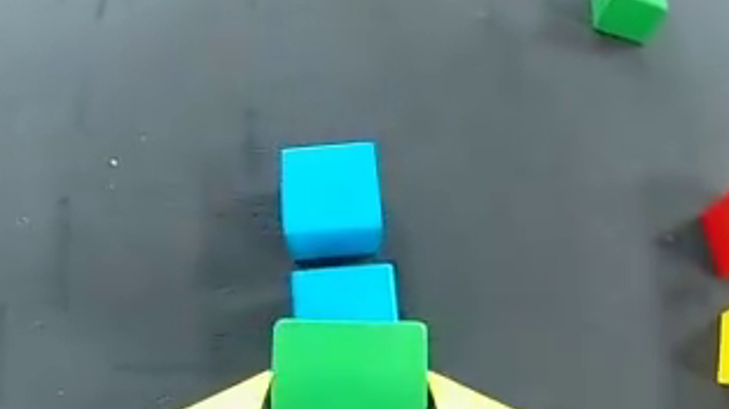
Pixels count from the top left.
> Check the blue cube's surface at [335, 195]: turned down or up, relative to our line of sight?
up
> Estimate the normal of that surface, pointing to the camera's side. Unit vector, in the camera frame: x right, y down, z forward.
[0.02, -0.37, -0.93]
